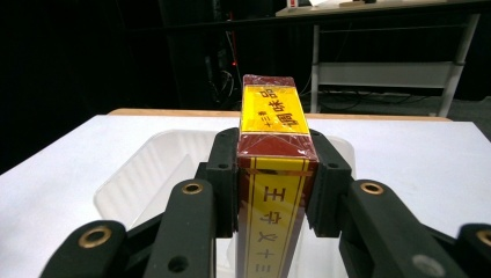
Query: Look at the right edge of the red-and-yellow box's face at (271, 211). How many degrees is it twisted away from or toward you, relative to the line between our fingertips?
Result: toward me by 1 degree
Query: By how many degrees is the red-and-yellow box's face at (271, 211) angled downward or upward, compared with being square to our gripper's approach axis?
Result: downward by 14 degrees
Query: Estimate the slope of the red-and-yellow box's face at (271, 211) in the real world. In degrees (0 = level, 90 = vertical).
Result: 89 degrees
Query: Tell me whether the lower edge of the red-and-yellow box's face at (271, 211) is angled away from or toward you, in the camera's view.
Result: away from me
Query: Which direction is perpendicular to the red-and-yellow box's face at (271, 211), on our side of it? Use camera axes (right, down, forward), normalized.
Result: [-0.02, 0.52, -0.85]
